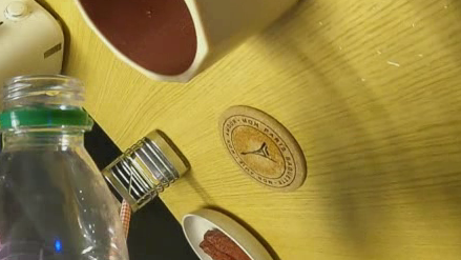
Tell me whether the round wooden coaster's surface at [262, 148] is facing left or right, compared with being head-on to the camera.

left

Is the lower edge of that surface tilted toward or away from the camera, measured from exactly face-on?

away from the camera

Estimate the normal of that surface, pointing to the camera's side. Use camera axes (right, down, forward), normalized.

(-0.65, 0.55, -0.53)

